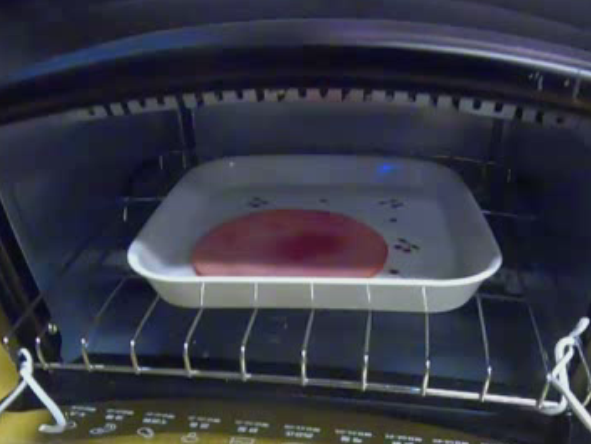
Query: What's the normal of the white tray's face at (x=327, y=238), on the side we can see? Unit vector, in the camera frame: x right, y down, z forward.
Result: [-0.07, -0.86, -0.51]
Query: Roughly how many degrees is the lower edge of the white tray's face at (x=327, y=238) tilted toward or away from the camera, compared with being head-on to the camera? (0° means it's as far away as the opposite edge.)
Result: 57° toward the camera.
